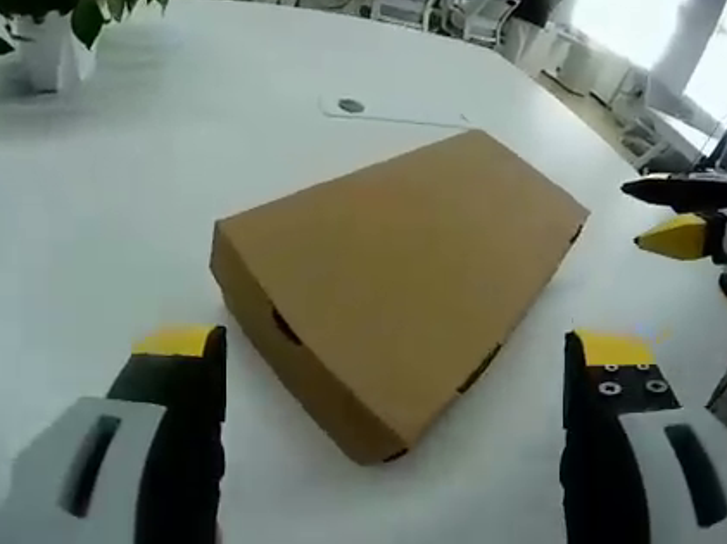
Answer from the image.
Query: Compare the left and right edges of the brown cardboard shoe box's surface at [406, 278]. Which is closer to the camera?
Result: left
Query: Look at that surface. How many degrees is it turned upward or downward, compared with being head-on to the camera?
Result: 38° up
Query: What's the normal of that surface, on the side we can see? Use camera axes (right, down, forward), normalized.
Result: (0.24, -0.59, -0.77)
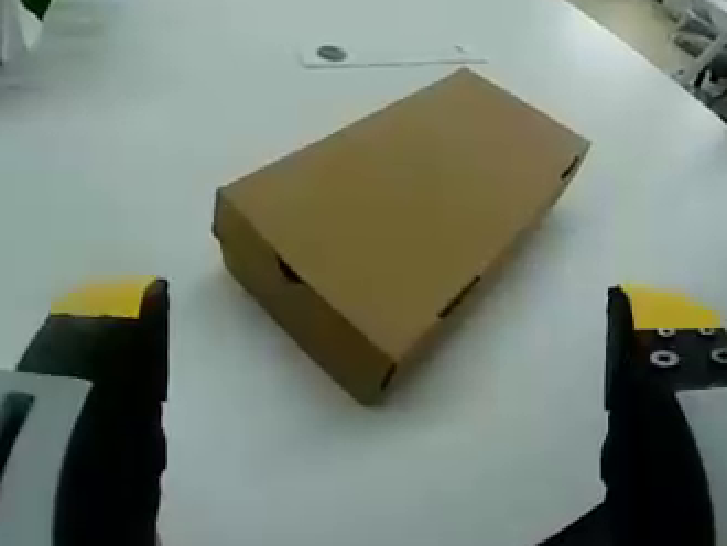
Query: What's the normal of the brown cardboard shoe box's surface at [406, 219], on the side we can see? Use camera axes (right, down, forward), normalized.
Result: (0.16, -0.55, -0.82)
